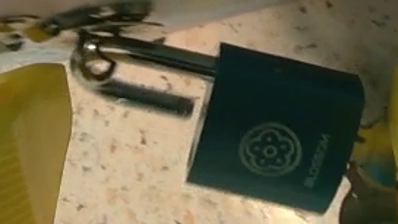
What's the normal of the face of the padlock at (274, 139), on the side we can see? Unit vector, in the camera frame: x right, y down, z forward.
(-0.07, 0.43, -0.90)
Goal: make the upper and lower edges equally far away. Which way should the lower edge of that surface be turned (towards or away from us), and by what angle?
turn it 28° towards us
